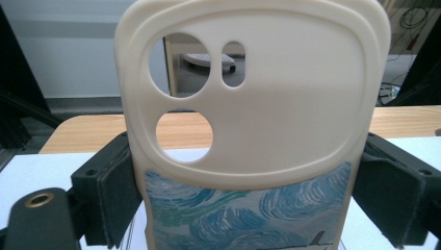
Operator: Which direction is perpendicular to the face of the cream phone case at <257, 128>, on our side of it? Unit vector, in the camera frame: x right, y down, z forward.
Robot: x=0.03, y=0.32, z=-0.95
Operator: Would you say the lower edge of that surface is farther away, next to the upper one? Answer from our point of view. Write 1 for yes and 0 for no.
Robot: 1
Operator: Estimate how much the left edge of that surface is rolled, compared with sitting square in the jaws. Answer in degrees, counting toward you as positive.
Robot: 2
